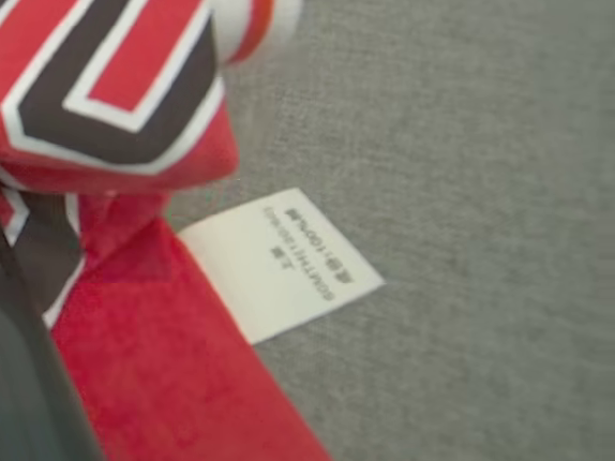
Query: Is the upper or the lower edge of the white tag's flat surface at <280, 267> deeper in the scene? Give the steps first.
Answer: Normal (right, down, forward): (0.36, -0.49, -0.79)
Result: Upper.
